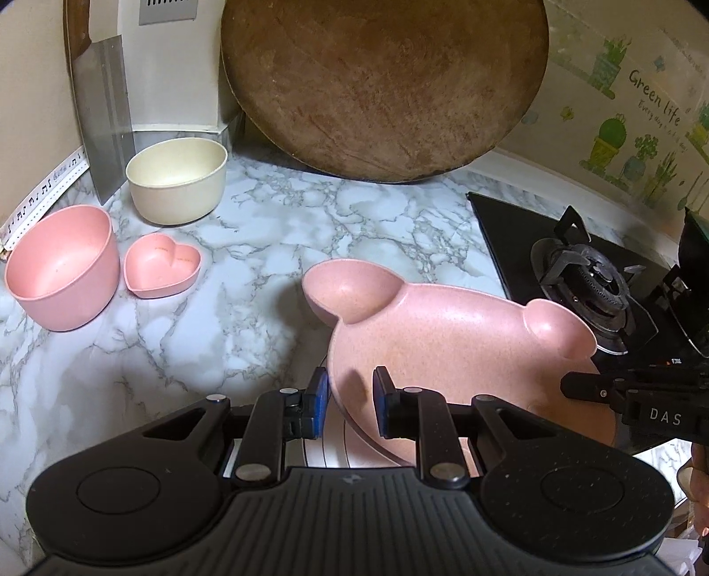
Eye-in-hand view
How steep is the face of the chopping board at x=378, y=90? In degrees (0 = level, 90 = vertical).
87 degrees.
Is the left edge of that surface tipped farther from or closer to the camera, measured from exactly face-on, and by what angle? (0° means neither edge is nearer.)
9 degrees closer to the camera.
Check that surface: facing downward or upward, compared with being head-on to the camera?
Downward.
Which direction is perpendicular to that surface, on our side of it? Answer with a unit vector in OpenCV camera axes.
(0.09, 0.78, -0.62)
